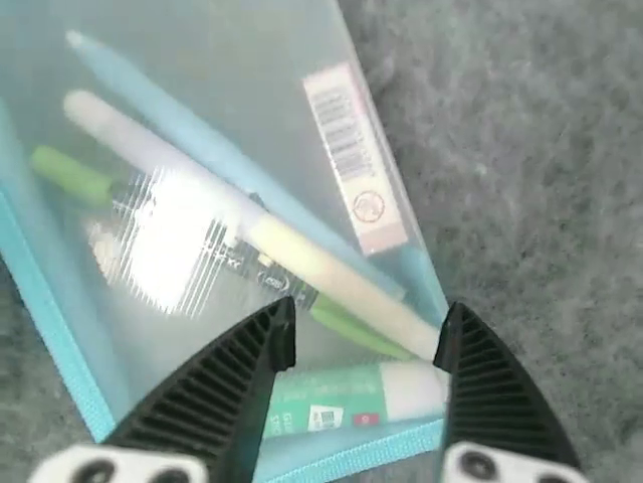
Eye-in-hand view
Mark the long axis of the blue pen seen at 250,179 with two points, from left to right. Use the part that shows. 65,36 and 402,297
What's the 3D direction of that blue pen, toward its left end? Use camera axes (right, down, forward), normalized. (-0.79, -0.61, -0.08)
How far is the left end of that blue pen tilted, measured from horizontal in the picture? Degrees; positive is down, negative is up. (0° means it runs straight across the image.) -38
